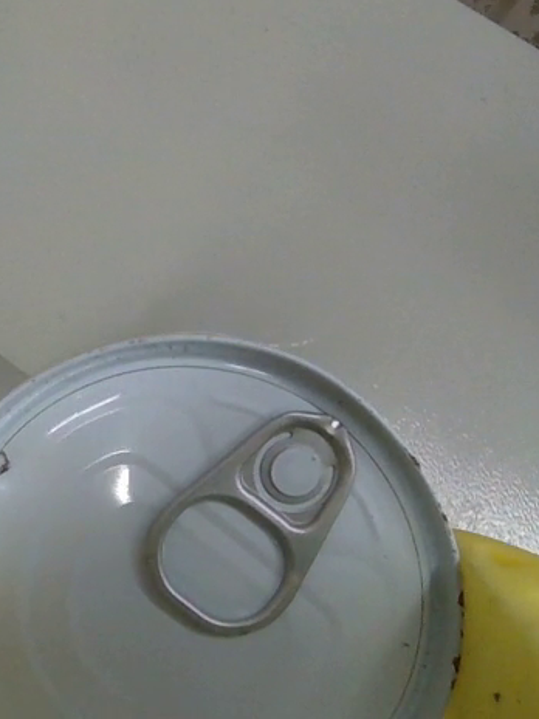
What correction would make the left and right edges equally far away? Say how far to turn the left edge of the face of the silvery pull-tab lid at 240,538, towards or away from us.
turn it 7 degrees away from us
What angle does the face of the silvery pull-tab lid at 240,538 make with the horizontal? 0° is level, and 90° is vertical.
22 degrees
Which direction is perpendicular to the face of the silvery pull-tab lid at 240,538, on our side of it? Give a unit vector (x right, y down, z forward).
x=0.17, y=0.02, z=-0.98
